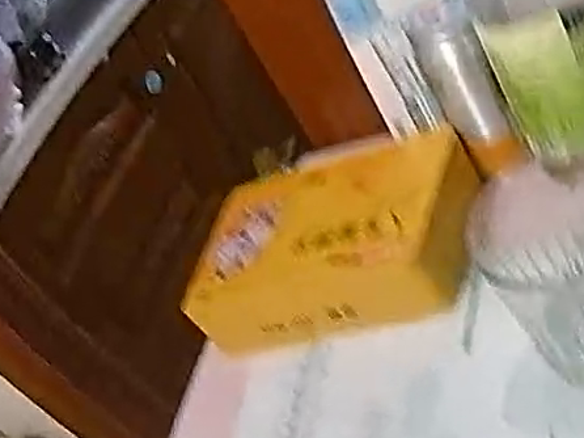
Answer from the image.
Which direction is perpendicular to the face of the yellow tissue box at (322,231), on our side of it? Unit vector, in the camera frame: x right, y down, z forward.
x=-0.56, y=-0.65, z=-0.51

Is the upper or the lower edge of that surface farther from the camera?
The upper edge

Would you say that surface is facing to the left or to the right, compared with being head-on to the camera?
To the left

